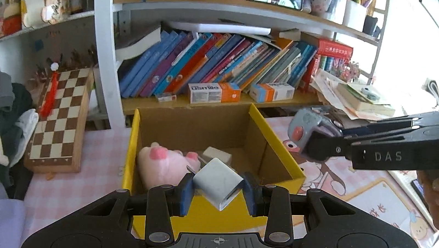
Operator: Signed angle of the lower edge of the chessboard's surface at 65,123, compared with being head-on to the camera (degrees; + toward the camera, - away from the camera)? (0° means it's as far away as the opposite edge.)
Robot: 35
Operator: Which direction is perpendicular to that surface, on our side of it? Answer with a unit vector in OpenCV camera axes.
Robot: [0.20, -0.52, -0.83]
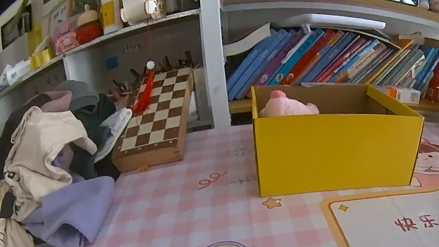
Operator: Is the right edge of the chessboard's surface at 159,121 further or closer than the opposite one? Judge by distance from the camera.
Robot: Closer
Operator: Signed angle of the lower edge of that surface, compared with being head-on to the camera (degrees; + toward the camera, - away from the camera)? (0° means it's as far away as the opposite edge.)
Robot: 49
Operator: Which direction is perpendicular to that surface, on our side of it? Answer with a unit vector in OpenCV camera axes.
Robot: [-0.16, -0.71, -0.69]
